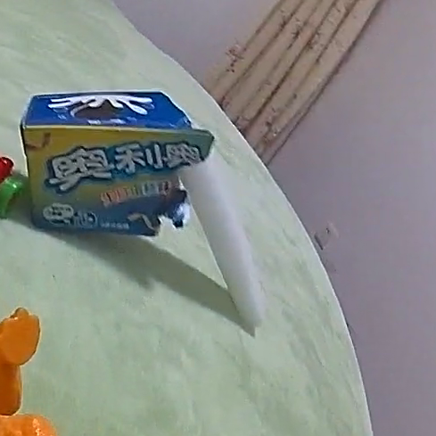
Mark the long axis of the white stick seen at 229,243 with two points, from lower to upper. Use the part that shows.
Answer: 258,330 and 193,159
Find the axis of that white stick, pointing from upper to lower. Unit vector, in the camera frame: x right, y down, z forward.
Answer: x=0.31, y=0.78, z=0.55
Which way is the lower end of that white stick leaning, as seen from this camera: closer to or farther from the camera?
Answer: farther
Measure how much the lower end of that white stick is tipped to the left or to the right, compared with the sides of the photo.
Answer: right by 21°
